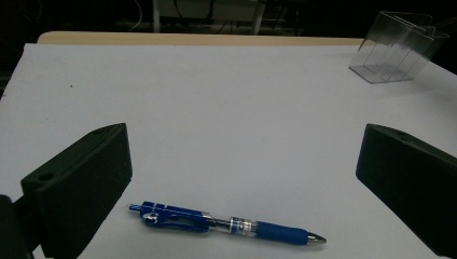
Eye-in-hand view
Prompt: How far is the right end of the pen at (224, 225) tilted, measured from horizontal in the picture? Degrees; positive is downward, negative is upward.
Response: 8

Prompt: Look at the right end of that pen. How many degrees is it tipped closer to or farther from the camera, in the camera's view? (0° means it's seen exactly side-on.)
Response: 5 degrees farther from the camera

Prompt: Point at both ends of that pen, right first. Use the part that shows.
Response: (326, 240) and (126, 211)

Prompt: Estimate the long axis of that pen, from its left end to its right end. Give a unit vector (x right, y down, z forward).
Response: (0.99, 0.16, 0.03)

